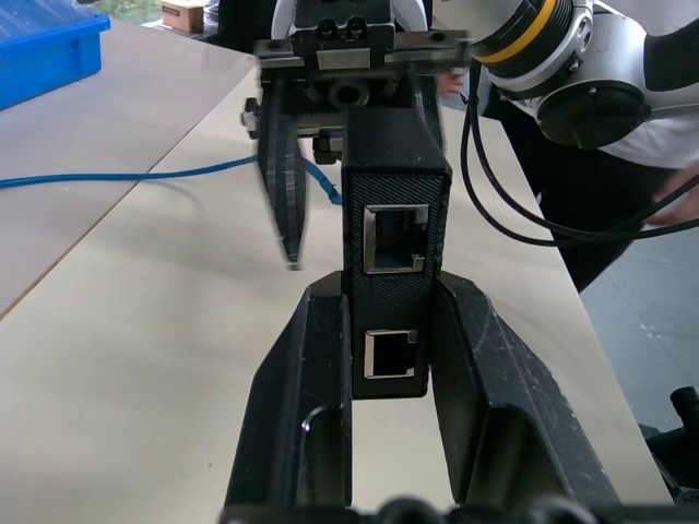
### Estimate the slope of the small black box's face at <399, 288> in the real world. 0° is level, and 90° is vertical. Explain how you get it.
Normal (right, down, forward): x=0.06, y=0.35, z=-0.93
Up: x=0.21, y=-0.75, z=-0.63
Result: 71°.

